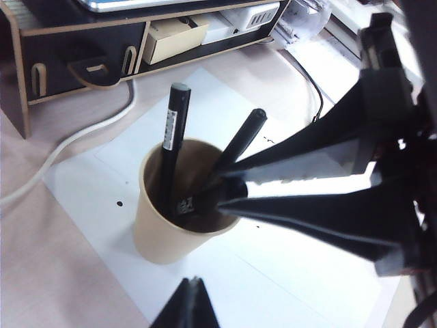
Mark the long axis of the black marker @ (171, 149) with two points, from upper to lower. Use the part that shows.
(181, 83) and (160, 214)

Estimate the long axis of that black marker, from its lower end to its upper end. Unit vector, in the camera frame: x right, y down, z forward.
x=0.21, y=-0.85, z=-0.49

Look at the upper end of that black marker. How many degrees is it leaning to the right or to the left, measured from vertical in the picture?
Right by 9°.

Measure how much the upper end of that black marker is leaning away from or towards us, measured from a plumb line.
Away by 21°.

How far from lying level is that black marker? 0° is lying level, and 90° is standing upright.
65°.

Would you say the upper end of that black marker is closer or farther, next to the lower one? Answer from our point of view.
Closer.

